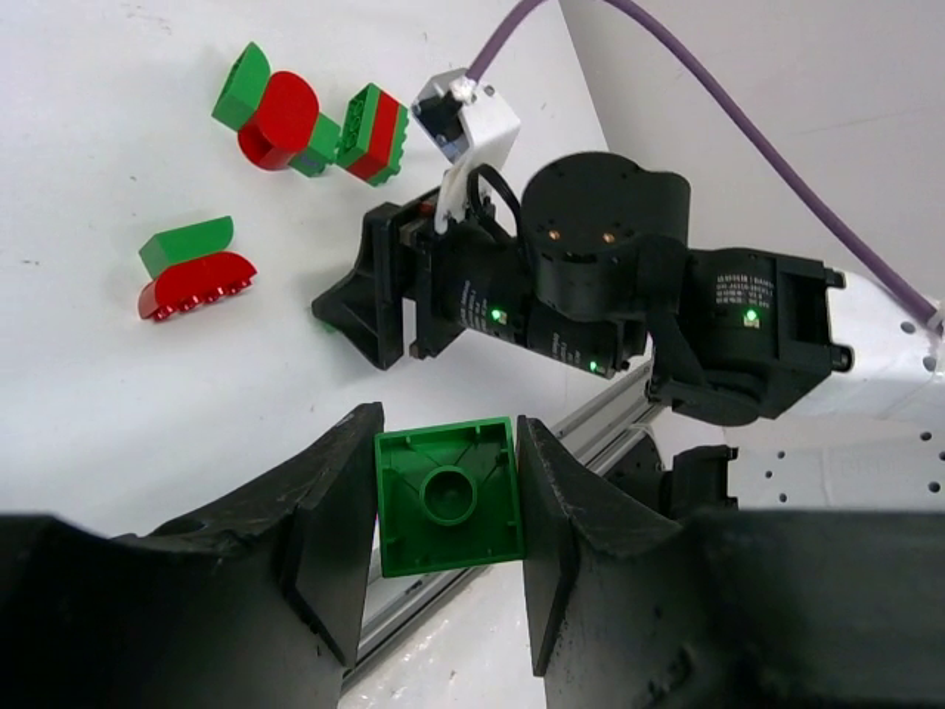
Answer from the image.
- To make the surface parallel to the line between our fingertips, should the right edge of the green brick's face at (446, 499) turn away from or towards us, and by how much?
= Turn it 1° towards us
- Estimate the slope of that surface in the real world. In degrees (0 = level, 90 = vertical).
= 43°
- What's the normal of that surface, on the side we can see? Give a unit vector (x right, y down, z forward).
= x=0.01, y=-0.31, z=-0.95
